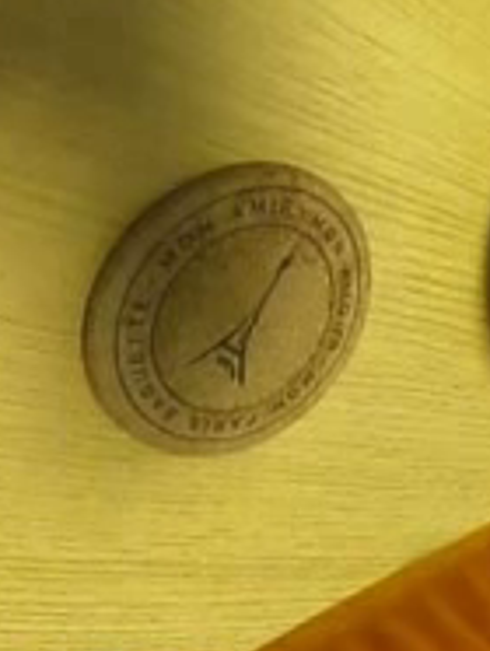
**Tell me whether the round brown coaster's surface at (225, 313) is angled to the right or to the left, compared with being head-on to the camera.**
to the right

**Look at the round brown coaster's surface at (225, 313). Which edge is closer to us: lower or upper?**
the upper edge

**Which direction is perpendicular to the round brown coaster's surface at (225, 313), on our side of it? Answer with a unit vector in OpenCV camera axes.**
(0.57, 0.44, -0.70)

